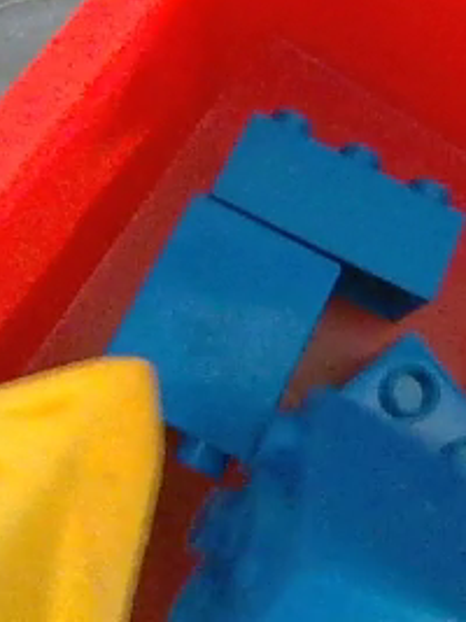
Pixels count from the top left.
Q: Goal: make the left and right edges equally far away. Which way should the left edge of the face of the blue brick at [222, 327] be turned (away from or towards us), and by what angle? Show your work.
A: Normal (right, down, forward): (0.03, -0.17, -0.98)
Result: turn it away from us by 1°
